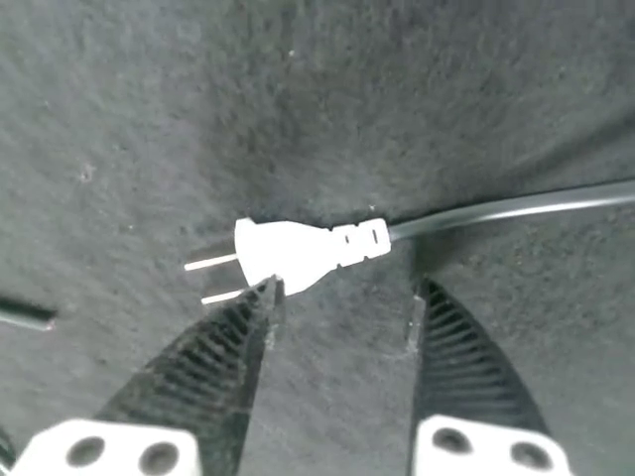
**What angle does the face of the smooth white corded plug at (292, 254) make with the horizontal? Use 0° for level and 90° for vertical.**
0°

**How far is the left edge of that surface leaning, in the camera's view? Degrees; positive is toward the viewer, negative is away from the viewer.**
-4

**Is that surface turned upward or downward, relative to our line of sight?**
Downward

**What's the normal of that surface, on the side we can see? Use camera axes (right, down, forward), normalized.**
[-0.02, 0.53, -0.85]

